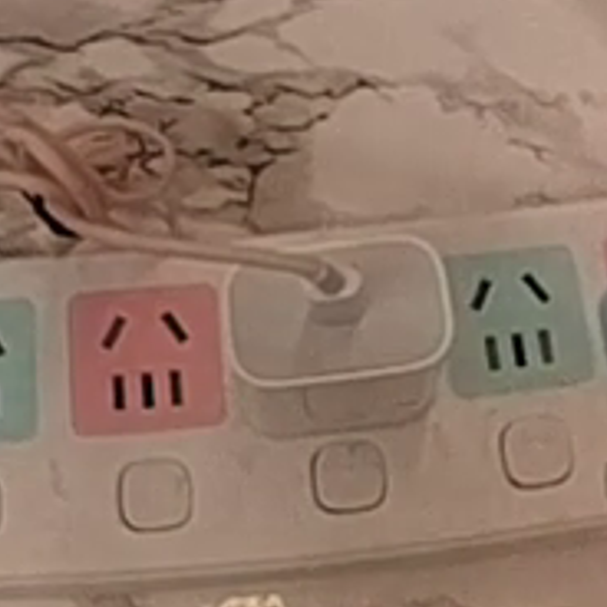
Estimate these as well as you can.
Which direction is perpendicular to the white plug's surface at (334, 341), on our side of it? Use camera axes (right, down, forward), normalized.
x=-0.01, y=-0.32, z=-0.95
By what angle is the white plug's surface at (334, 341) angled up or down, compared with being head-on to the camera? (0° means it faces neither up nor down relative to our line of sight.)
up by 17°
